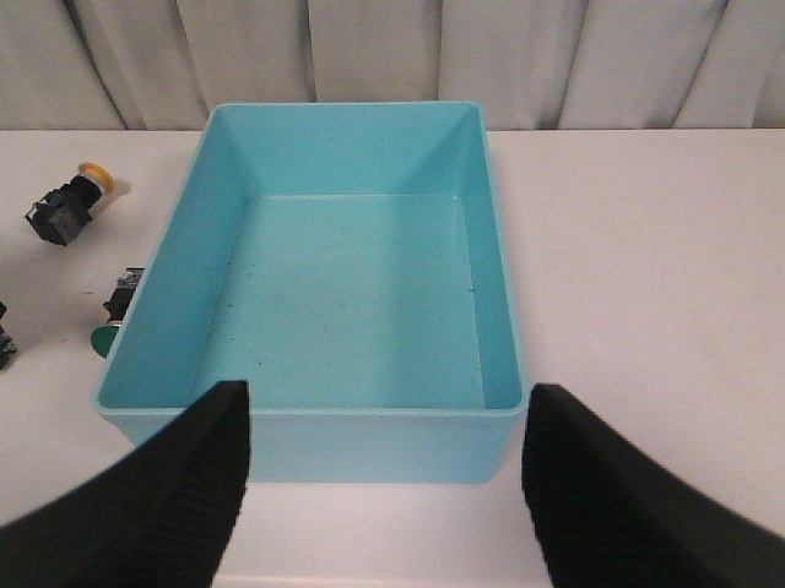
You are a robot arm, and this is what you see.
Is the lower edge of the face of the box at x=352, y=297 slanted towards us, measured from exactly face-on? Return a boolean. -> True
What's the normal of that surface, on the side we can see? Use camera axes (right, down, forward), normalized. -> x=-0.01, y=-0.66, z=-0.75
